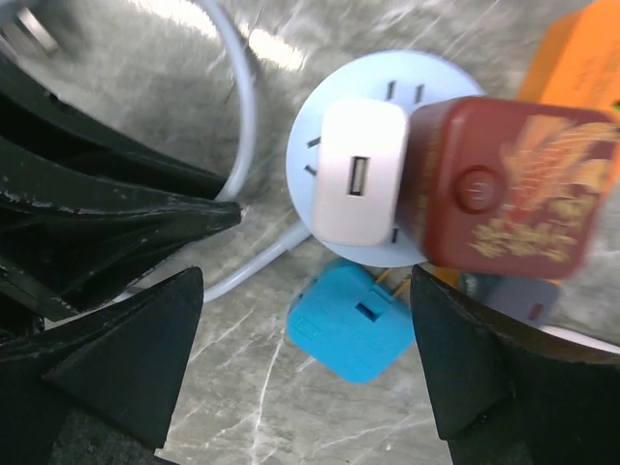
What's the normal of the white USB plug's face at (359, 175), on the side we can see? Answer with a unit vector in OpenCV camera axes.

x=-0.03, y=0.26, z=-0.97

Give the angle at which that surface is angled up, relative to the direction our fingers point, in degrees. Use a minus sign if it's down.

35

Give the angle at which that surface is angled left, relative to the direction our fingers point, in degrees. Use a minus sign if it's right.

0

